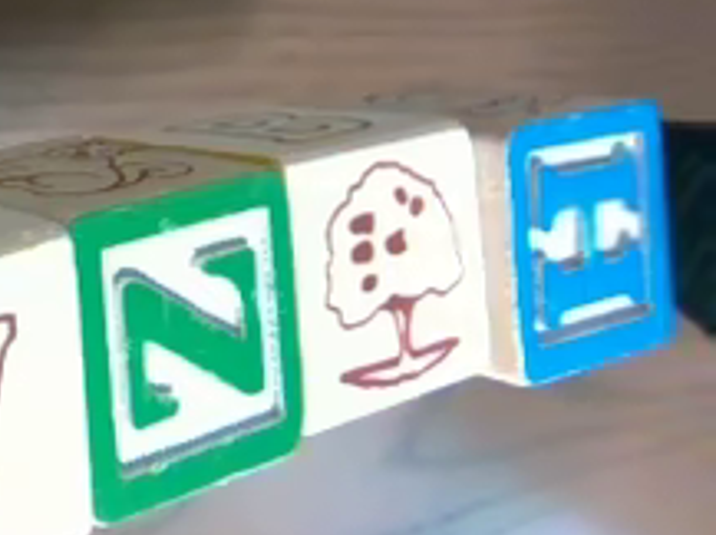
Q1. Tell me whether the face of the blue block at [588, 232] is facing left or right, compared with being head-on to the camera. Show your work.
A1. Normal (right, down, forward): x=0.82, y=0.15, z=-0.55
Result: right

